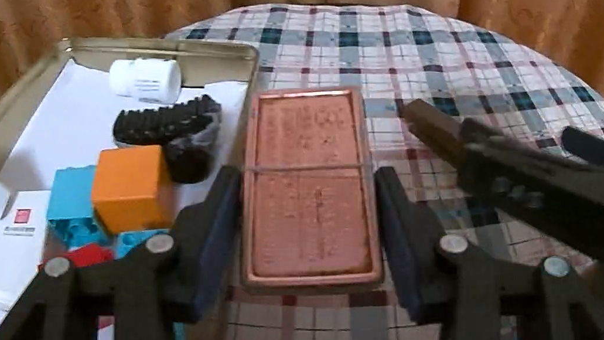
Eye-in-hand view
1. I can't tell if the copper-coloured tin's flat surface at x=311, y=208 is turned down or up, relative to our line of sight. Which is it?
Up.
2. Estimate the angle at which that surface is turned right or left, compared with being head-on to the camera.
4° left.
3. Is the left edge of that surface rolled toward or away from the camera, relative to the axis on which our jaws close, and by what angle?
5° away.
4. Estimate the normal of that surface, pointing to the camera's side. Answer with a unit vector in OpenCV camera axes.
(-0.08, -0.40, -0.91)
